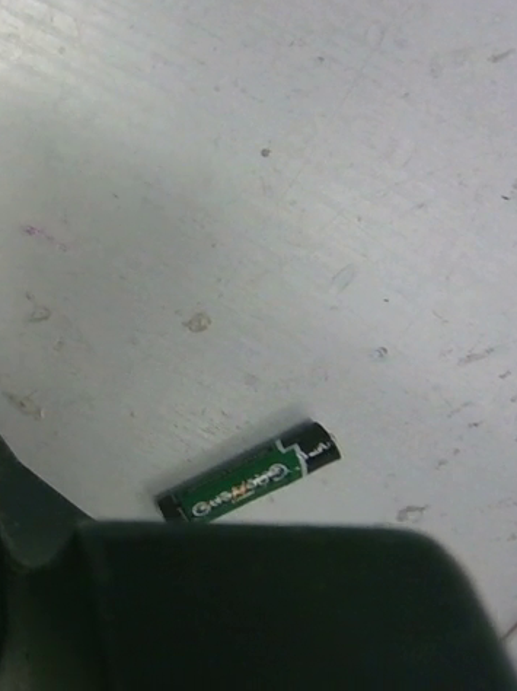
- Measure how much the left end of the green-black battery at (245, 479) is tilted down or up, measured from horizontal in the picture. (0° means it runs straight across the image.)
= 26° down
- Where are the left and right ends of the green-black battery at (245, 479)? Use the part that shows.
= (163, 517) and (332, 437)
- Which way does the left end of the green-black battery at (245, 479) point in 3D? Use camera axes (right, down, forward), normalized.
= (-0.85, 0.50, -0.16)
